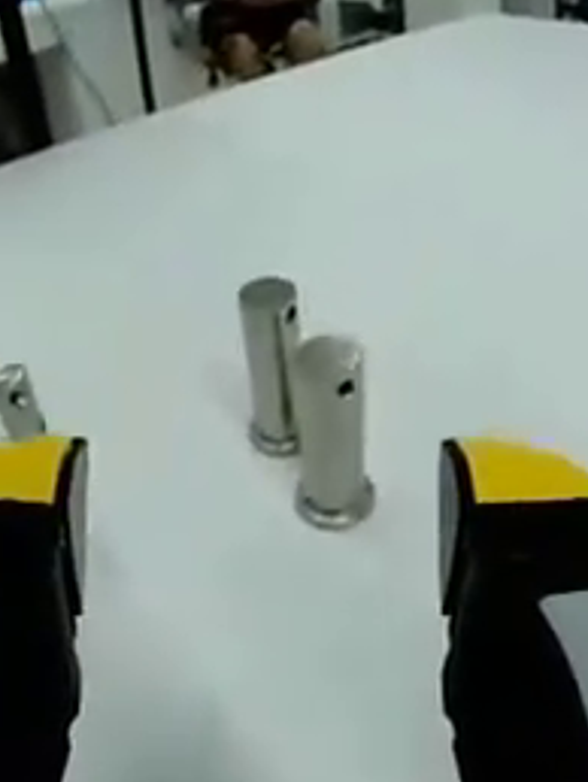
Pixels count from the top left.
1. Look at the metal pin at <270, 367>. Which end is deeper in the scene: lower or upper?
lower
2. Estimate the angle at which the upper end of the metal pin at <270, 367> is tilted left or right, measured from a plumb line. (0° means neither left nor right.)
5 deg right
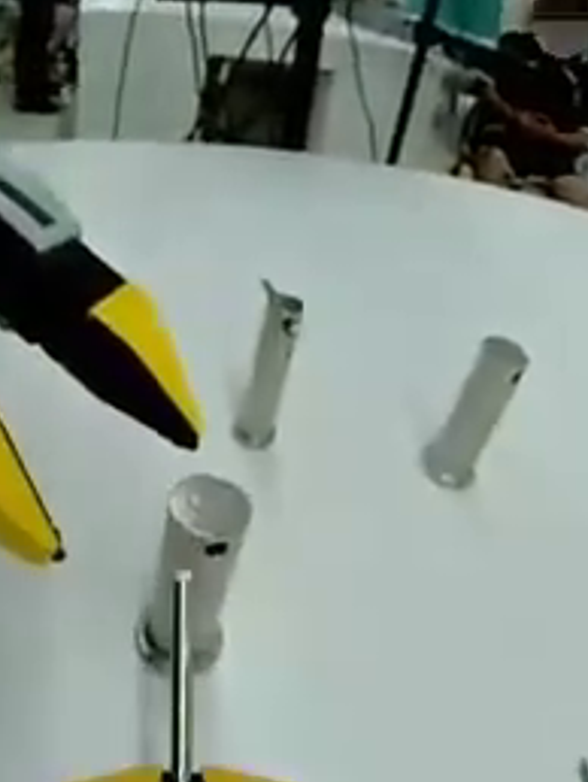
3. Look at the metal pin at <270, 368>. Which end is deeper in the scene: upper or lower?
lower
